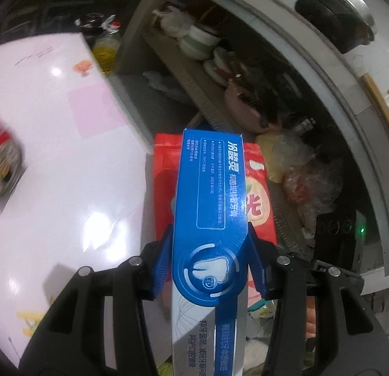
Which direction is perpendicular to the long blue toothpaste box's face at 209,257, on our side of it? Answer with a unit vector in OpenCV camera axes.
[0.07, -0.36, -0.93]
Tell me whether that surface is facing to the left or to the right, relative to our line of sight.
right
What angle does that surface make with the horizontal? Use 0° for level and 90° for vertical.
27 deg
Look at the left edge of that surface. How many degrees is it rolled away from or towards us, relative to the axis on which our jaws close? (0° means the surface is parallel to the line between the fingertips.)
towards by 8 deg
